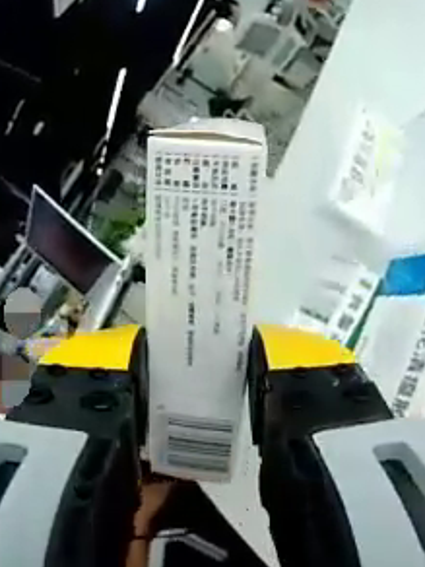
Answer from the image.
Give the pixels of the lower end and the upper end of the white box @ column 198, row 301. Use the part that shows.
column 191, row 479 and column 204, row 119

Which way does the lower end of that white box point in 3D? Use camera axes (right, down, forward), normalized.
[-0.04, 0.93, 0.37]

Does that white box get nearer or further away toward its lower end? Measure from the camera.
Further away.

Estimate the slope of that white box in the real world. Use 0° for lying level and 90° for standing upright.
31°.

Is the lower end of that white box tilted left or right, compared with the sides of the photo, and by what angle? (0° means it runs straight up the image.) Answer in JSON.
{"direction": "left", "degrees": 2}

